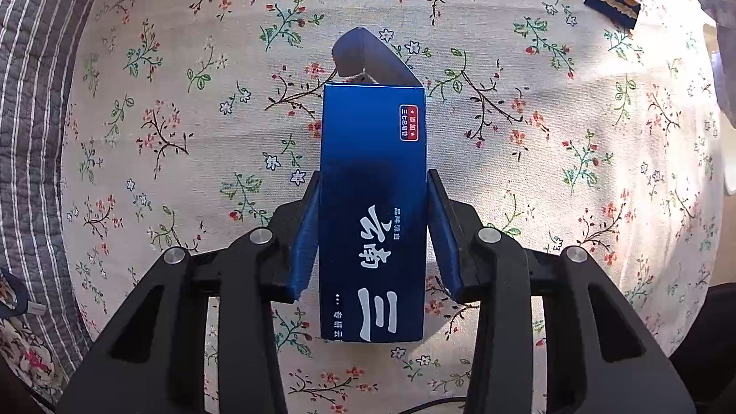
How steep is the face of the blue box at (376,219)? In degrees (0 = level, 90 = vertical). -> 4°
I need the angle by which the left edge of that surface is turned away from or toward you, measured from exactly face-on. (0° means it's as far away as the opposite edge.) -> toward by 2°
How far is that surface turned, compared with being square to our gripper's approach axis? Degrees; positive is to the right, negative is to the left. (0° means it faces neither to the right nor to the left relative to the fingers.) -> 1
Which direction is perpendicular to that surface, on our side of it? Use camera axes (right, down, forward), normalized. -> x=0.01, y=0.06, z=-1.00
